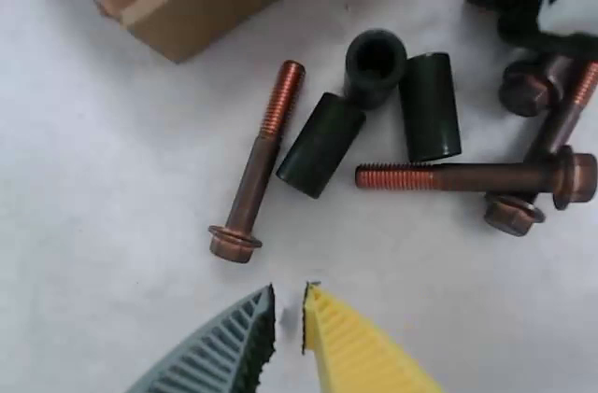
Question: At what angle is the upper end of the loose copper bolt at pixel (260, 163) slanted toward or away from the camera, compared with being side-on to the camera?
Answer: 7° away

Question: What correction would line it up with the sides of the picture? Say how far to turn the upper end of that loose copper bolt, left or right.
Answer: turn it 20° left

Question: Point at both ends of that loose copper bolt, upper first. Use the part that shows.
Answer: (296, 62) and (225, 260)

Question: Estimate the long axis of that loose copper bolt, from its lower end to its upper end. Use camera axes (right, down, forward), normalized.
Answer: (0.34, -0.94, 0.08)

